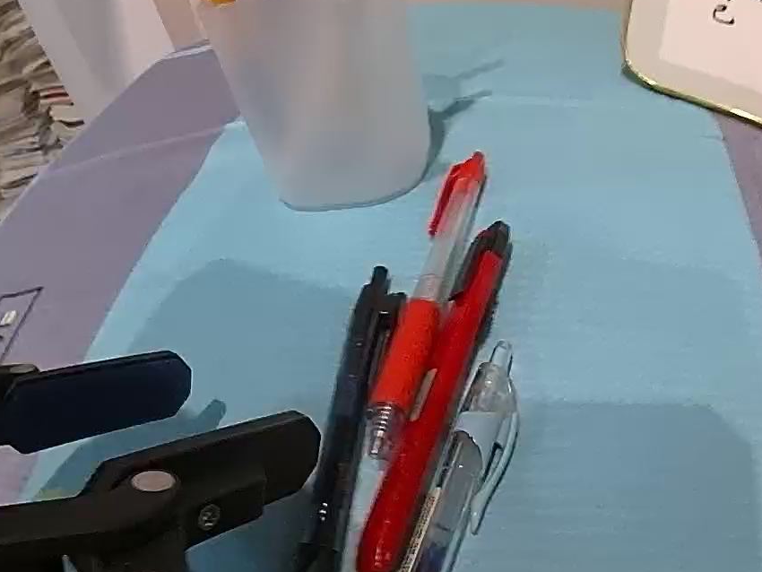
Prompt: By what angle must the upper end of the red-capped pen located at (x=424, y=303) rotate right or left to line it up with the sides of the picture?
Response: turn it left by 18 degrees

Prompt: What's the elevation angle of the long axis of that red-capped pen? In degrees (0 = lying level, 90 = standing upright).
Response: 5 degrees

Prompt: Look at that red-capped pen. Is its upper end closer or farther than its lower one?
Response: farther

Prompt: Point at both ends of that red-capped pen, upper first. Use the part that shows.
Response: (x=475, y=151) and (x=376, y=458)

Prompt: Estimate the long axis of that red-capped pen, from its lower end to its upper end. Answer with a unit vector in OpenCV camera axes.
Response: x=0.26, y=-0.66, z=0.70

